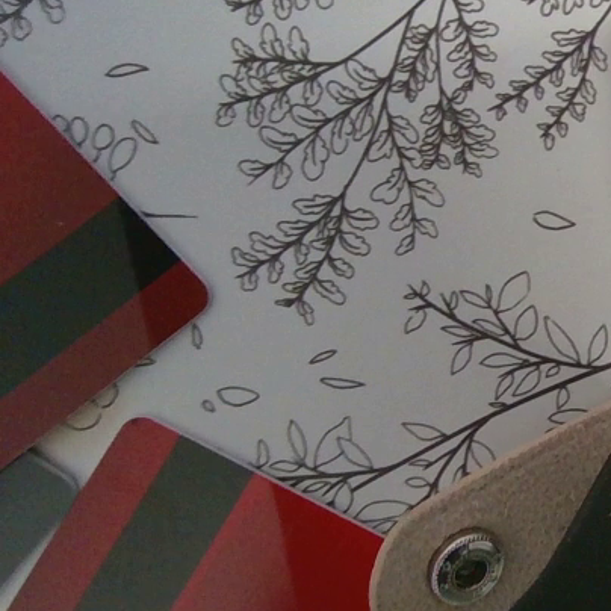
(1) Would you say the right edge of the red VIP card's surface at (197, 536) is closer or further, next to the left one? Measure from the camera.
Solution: closer
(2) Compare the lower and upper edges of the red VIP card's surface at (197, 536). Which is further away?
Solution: lower
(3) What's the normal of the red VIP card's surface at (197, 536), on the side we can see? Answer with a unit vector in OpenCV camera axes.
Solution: [-0.34, 0.18, -0.92]
